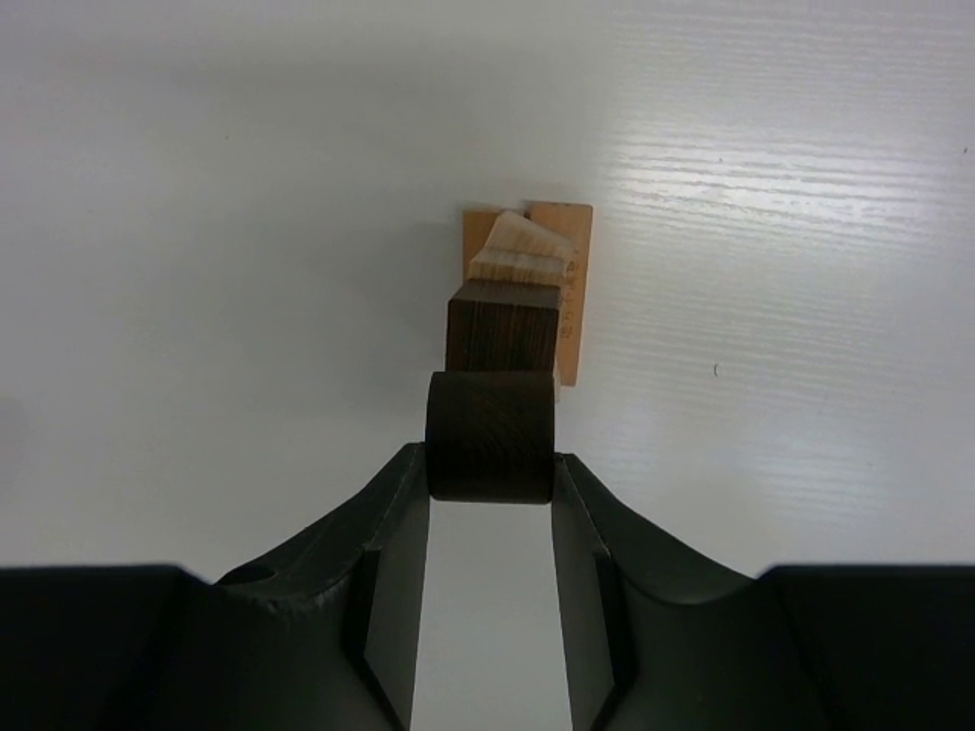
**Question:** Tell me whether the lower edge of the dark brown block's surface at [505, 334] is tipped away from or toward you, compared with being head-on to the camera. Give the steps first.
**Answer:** Normal (right, down, forward): [-0.09, 0.34, -0.94]
Result: Away.

